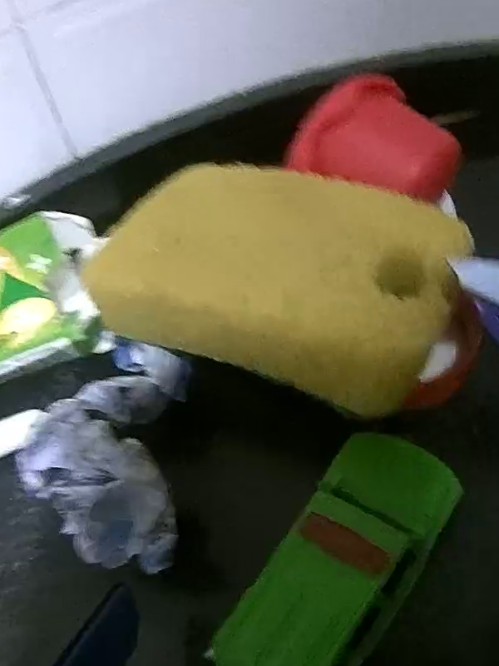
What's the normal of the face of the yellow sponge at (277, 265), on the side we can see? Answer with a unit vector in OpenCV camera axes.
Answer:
(-0.13, -0.62, -0.77)
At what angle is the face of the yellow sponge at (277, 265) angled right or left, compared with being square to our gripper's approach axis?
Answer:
Left by 1°.
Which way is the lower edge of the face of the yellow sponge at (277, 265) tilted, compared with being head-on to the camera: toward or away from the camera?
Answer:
Toward the camera.
